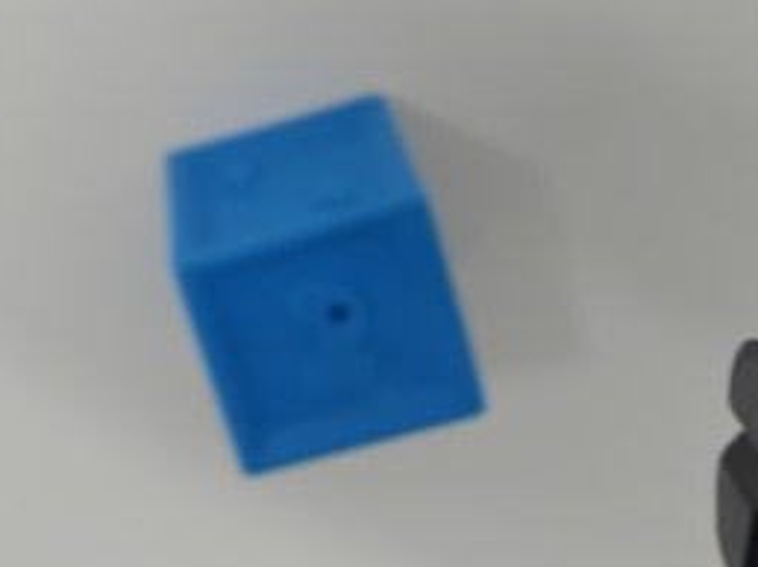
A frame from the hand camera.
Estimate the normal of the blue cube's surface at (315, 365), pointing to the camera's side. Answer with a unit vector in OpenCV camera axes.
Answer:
[0.15, 0.44, -0.89]
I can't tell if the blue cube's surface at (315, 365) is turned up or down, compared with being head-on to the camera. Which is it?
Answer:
down
